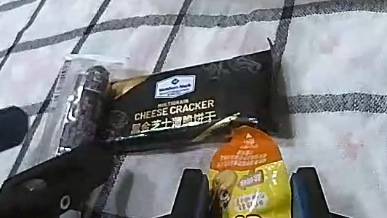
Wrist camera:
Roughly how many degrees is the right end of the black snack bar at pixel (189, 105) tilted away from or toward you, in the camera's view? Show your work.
Ends: right (280, 85); left (98, 125)
Axis, left to right (right, down, forward): [0.91, -0.20, -0.36]
Result: toward me by 23°

